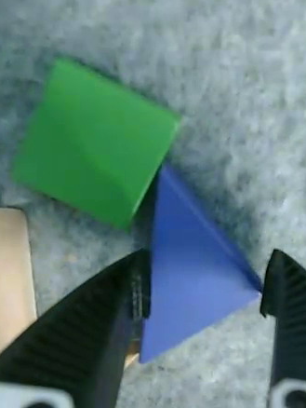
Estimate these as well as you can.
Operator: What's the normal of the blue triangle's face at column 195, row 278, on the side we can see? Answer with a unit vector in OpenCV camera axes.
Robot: x=-0.10, y=0.39, z=-0.92
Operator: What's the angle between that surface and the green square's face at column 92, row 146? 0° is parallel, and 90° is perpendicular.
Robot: 4 degrees.
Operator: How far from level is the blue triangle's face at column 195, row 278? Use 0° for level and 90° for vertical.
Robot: 2 degrees.
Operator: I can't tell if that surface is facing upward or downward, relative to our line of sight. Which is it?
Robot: Down.
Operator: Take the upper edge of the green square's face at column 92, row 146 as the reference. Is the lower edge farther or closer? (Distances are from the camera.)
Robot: Farther.
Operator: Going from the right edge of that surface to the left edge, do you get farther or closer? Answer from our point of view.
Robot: Farther.
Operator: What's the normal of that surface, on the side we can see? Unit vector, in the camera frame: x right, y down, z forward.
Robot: x=-0.10, y=0.32, z=-0.94
